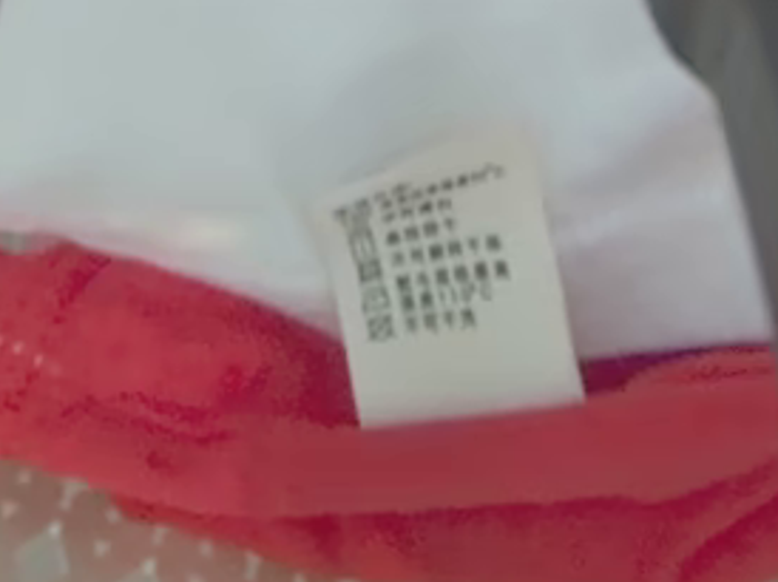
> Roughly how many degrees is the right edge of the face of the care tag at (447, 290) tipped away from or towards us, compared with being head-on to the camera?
towards by 4 degrees
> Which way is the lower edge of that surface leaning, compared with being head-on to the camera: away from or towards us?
away
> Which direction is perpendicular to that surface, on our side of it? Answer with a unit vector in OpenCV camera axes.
[-0.10, 0.30, -0.95]
